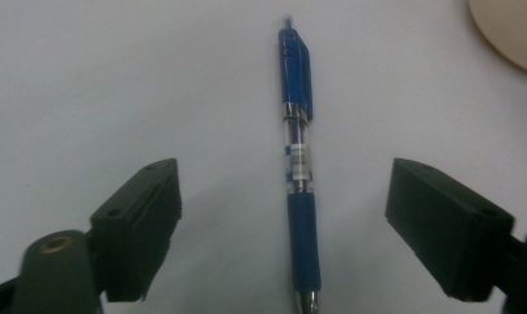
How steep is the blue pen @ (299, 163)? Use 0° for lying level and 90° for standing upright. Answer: 1 degree
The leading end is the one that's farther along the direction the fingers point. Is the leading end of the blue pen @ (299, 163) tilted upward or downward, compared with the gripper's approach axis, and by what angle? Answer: 54 degrees up
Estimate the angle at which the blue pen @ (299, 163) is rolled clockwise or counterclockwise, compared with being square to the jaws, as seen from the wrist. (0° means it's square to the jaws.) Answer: 0 degrees
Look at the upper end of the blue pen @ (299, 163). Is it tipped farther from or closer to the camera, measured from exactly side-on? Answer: farther
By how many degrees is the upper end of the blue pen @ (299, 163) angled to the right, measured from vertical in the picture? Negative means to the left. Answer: -3
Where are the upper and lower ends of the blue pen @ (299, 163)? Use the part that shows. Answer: (291, 17) and (306, 313)
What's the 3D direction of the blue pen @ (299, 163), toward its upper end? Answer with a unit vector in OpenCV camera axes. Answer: [-0.01, -0.95, 0.32]
